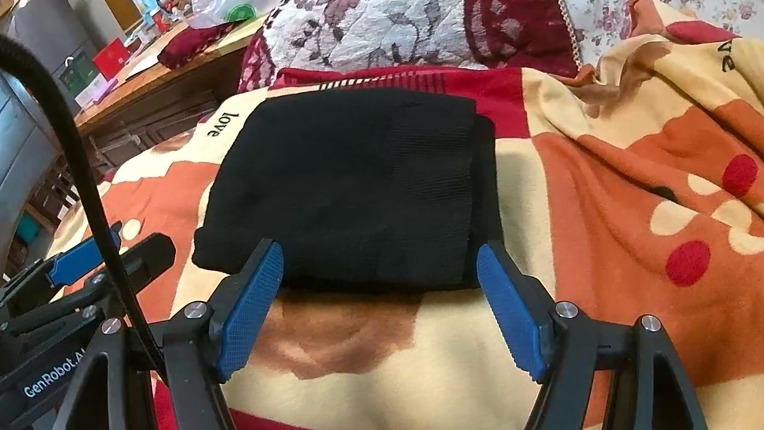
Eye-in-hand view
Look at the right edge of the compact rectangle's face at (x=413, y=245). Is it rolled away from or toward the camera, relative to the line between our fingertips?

Toward.

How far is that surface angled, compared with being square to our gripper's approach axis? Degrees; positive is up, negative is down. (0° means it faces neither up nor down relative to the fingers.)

43

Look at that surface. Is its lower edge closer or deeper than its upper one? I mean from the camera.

Closer.

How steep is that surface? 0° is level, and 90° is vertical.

13°.

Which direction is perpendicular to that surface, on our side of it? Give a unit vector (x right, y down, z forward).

[-0.22, -0.31, -0.93]

